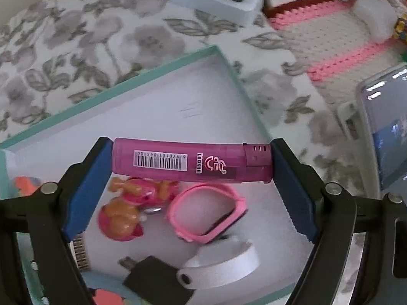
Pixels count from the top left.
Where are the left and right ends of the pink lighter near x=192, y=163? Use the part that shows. x=110, y=159 and x=273, y=160
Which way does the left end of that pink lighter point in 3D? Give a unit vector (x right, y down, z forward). [-1.00, 0.00, 0.02]
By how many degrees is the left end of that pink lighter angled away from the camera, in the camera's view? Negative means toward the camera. 4
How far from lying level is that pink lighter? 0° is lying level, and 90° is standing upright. 5 deg
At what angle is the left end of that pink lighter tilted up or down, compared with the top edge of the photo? 0 deg
